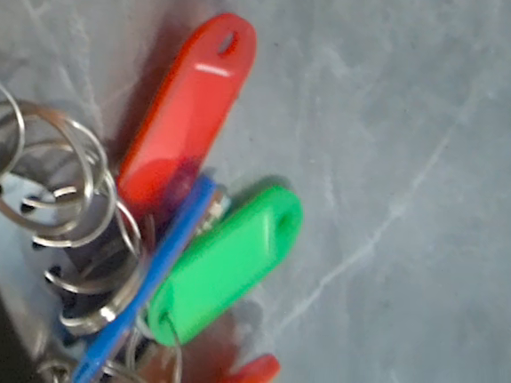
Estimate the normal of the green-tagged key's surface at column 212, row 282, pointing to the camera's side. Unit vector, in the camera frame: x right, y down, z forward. (0.74, 0.51, -0.44)
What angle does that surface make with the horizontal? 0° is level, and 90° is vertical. 4 degrees
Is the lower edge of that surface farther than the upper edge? yes
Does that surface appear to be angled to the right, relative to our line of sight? yes
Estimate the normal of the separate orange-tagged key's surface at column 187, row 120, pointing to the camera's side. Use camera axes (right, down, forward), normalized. (0.68, 0.53, -0.51)
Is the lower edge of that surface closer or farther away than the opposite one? farther away
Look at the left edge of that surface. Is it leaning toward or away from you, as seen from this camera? toward
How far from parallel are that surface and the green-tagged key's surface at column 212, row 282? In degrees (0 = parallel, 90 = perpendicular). 5 degrees
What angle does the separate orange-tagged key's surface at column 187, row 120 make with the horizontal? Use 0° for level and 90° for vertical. 1 degree
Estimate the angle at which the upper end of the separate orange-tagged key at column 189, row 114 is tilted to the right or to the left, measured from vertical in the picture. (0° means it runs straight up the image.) 28 degrees right
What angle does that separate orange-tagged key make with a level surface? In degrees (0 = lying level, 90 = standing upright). 1 degree
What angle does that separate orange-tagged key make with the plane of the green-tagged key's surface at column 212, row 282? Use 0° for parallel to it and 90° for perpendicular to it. 2 degrees
